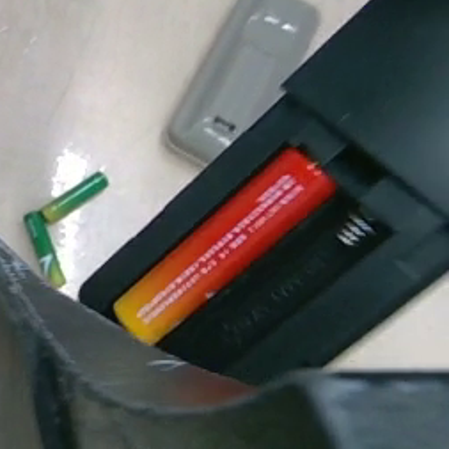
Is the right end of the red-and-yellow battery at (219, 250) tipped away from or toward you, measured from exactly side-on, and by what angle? 3 deg toward me
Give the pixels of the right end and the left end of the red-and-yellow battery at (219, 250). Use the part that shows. (317, 164) and (128, 330)
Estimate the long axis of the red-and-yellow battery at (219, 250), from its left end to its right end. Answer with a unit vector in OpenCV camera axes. (0.72, -0.70, -0.02)
